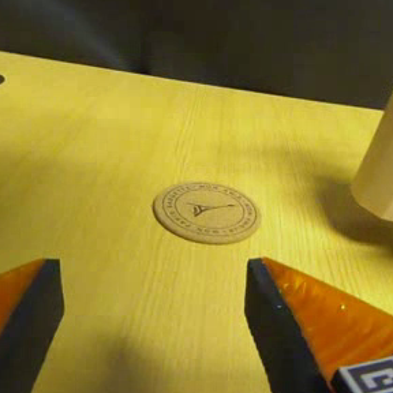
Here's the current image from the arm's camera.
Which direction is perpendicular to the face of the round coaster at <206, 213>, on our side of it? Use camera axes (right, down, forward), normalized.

[0.17, -0.80, -0.58]

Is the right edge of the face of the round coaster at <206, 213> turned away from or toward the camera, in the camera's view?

Away.

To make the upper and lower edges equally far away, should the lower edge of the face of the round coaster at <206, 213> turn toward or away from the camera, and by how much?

Turn it 52° away from the camera.

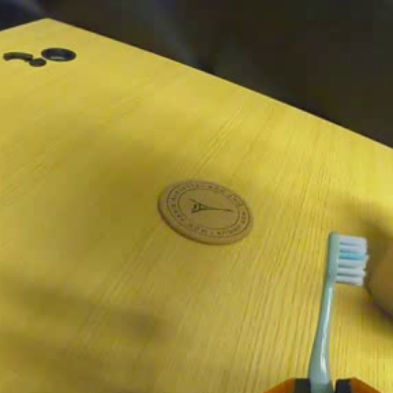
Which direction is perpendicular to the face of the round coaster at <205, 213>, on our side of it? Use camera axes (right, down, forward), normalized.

[0.24, -0.77, -0.59]

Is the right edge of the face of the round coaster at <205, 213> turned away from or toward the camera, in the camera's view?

Away.

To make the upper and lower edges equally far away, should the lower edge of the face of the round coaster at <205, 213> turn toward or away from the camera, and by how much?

Turn it 50° away from the camera.

